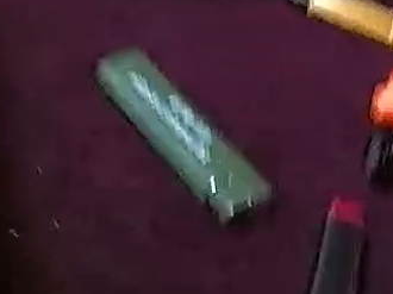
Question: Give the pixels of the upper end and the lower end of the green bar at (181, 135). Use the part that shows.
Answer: (106, 54) and (256, 216)

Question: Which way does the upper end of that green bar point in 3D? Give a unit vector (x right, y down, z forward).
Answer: (-0.59, -0.63, 0.50)

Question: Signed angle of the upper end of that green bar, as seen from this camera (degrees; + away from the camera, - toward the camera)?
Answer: 32

